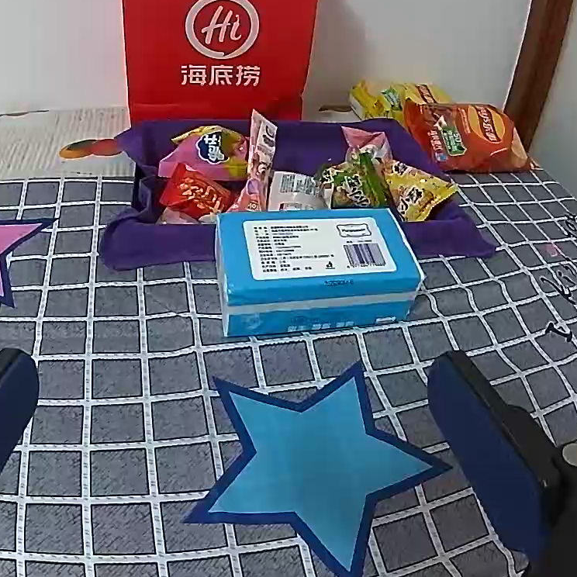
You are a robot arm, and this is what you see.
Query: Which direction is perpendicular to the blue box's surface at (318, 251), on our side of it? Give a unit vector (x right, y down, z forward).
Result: (0.13, -0.65, -0.75)
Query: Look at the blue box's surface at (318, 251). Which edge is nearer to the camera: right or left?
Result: the left edge
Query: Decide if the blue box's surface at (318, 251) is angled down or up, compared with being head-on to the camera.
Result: up
